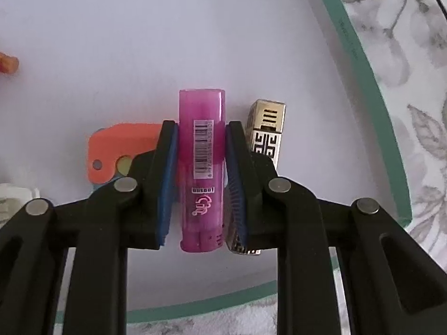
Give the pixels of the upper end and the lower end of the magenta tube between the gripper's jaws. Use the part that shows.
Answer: (x=202, y=89) and (x=202, y=252)
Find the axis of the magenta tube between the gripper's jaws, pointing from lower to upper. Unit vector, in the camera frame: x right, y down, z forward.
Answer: x=0.01, y=-0.96, z=-0.29
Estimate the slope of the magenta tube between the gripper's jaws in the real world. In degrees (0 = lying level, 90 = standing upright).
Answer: 16°
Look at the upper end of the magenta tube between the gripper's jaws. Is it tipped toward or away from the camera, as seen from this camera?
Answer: toward
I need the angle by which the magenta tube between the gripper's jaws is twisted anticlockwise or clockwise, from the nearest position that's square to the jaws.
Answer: 0°
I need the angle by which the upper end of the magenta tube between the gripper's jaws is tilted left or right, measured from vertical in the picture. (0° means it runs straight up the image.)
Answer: 0°
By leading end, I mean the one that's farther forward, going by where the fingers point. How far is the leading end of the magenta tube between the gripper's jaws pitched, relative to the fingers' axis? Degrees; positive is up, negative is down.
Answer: 69
